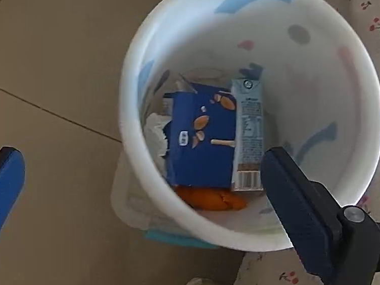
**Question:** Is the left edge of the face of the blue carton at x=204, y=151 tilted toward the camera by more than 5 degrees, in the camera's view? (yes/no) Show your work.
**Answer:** Normal (right, down, forward): (0.22, -0.08, -0.97)
Result: yes

